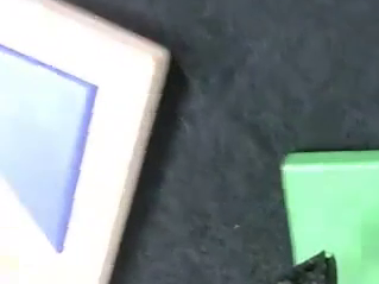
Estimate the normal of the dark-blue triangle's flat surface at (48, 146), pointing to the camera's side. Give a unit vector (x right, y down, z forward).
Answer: (-0.31, 0.38, -0.87)
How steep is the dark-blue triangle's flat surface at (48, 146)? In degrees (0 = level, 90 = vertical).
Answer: 1 deg.
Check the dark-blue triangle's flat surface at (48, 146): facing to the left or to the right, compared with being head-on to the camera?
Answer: Left.
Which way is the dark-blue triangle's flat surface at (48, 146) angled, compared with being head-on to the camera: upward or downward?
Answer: Down.
